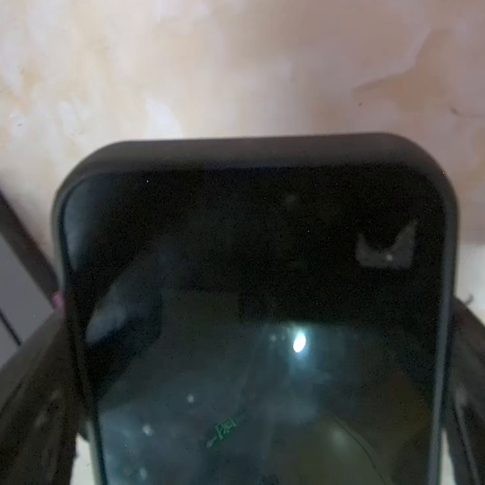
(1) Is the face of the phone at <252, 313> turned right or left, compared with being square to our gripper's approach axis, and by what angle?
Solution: left by 5°
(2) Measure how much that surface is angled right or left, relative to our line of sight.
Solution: left by 7°
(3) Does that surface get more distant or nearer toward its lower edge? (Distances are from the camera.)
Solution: more distant
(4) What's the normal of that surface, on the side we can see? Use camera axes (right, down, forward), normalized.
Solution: (-0.11, 0.55, -0.83)
